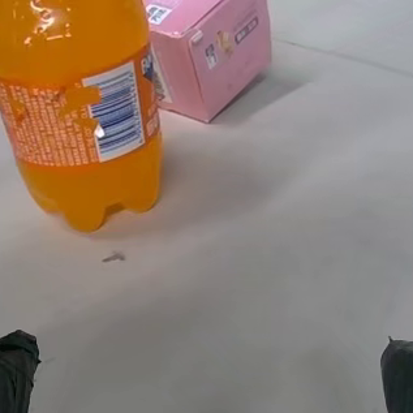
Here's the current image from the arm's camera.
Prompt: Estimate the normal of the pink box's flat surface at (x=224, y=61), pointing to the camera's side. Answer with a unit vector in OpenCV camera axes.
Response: x=0.75, y=0.26, z=-0.61

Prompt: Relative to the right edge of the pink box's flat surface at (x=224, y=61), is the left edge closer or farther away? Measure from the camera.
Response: closer

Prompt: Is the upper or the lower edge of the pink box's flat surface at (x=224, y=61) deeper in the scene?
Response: the lower edge

